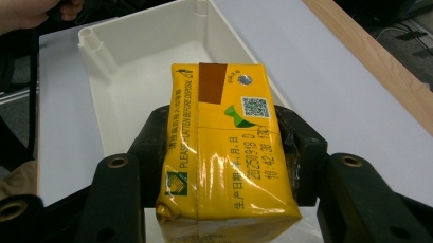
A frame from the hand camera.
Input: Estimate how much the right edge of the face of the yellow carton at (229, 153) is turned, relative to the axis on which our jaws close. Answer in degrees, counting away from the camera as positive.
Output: 1
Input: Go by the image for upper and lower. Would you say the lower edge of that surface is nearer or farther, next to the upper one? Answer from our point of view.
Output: Nearer.
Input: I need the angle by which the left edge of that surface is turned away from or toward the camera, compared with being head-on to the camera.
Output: Toward by 7°.
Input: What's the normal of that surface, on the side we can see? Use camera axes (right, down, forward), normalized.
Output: x=0.06, y=-0.50, z=-0.86
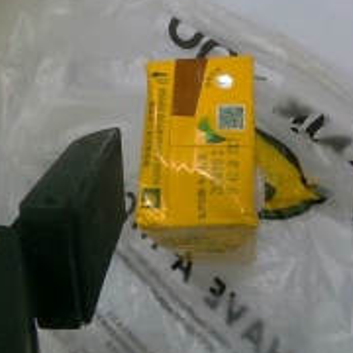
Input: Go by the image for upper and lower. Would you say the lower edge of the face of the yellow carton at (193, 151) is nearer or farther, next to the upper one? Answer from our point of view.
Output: Nearer.
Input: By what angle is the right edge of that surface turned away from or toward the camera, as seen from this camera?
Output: Toward by 7°.
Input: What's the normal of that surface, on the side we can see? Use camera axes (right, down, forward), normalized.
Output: x=-0.16, y=-0.28, z=-0.95
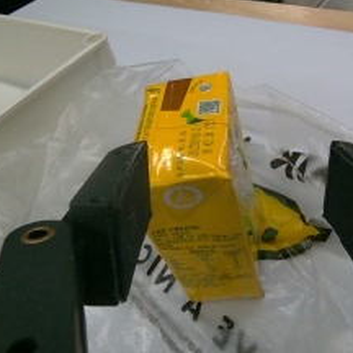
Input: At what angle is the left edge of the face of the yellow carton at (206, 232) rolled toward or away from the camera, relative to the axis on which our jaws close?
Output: 0°.
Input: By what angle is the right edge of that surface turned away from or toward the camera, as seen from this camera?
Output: Toward by 2°.
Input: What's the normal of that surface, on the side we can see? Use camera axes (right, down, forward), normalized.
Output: x=-0.08, y=0.75, z=-0.66
